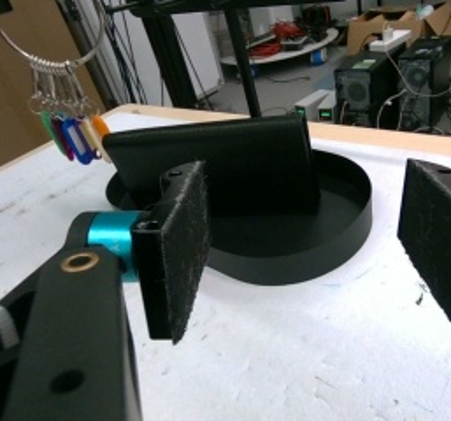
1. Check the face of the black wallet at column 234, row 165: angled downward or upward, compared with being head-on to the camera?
Downward
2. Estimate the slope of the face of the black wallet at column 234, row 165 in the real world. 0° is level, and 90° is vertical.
89 deg
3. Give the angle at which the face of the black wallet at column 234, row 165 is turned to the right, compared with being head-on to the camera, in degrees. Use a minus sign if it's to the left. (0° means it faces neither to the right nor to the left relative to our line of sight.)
-20
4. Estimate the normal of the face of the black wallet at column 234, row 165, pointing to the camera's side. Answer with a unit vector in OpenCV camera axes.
[-0.29, 0.63, -0.71]
